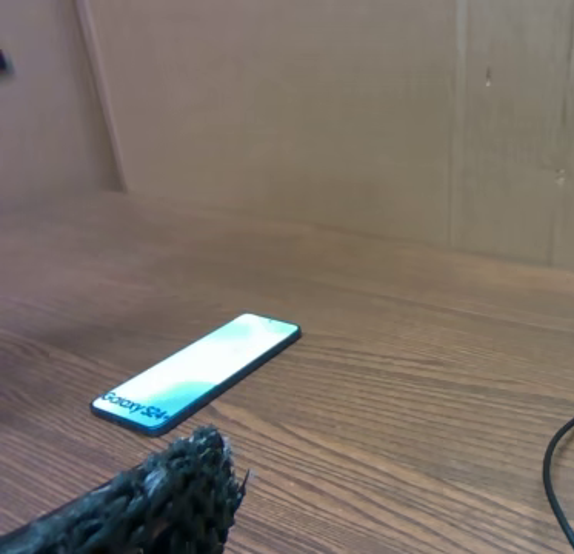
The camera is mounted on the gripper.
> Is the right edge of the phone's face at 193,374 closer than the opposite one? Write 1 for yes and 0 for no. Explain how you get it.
Normal (right, down, forward): (-0.17, -0.90, -0.40)
Result: 1
